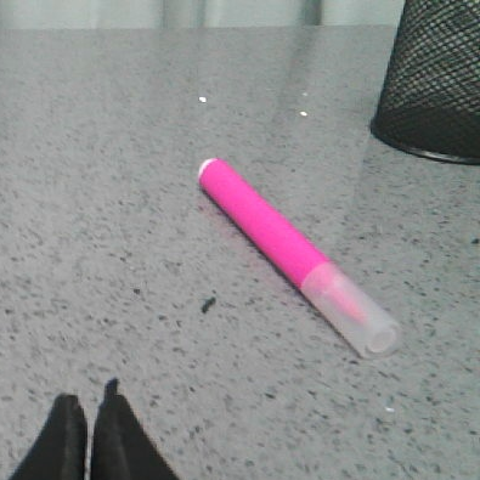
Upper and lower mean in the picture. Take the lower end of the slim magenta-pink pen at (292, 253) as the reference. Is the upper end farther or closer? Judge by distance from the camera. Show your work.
Ends: upper (203, 163); lower (391, 352)
Axis, lower to upper (right, down, forward): [-0.46, -0.53, 0.71]
Result: farther

